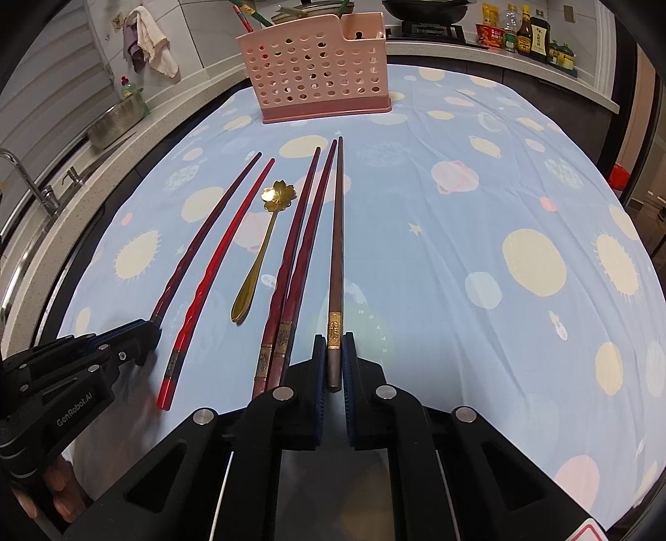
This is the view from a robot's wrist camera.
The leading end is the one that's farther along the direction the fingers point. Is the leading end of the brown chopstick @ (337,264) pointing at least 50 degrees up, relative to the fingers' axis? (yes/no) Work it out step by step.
Ends: upper (340,137); lower (333,392)
Axis, lower to upper (right, down, forward): [0.03, -0.82, 0.58]
Fingers: [0.00, -0.22, 0.98]
Result: No.
